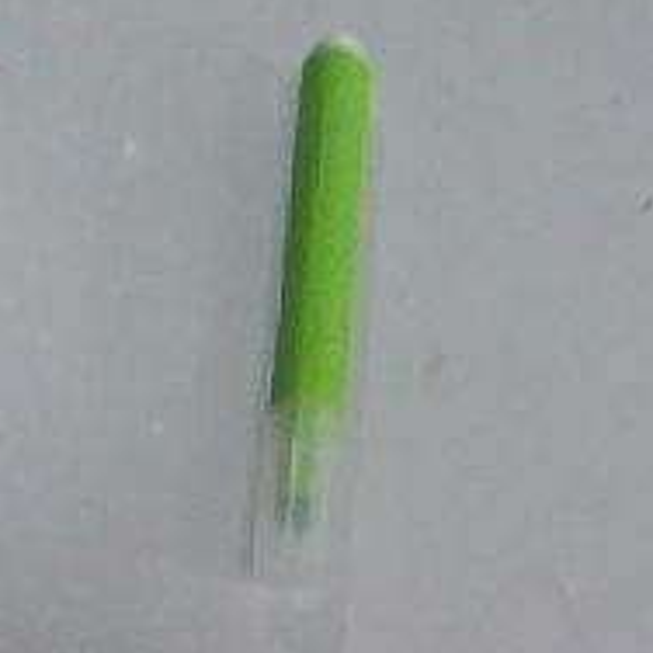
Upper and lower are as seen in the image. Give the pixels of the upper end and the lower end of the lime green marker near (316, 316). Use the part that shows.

(341, 39) and (292, 583)

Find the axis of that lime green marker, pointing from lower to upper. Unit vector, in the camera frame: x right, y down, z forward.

x=0.08, y=-0.91, z=0.40

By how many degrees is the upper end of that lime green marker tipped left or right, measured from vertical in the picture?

5 degrees right

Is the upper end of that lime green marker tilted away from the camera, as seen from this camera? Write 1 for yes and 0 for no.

1

